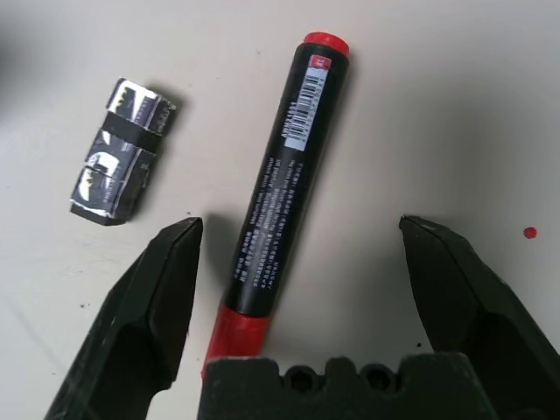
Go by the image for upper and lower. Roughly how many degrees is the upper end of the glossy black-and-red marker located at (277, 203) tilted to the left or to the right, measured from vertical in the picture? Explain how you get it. Ends: upper (327, 33); lower (228, 371)
Result: right by 16°
